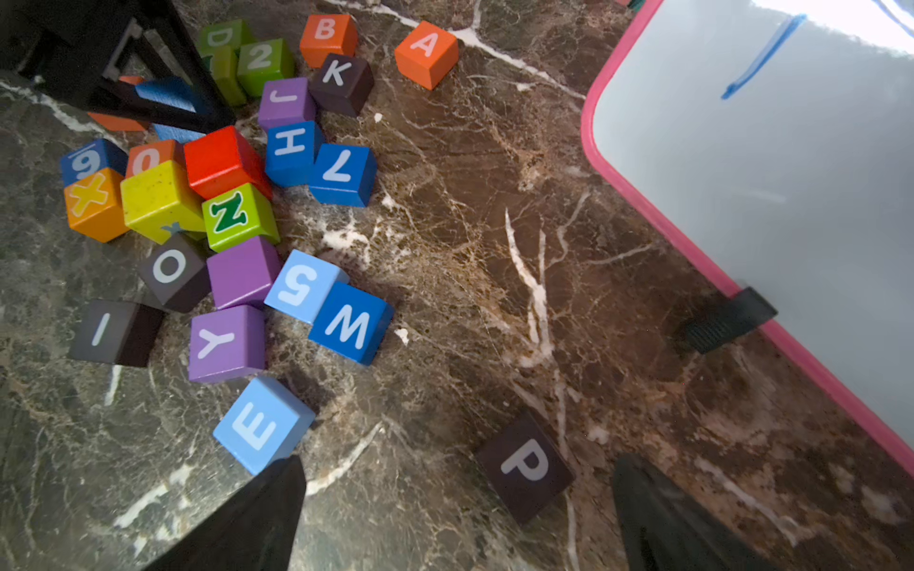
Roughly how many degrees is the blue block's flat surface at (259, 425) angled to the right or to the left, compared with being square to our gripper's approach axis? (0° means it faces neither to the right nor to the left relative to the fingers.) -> 6 deg left
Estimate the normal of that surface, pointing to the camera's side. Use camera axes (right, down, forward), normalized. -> (-0.06, -0.32, -0.94)
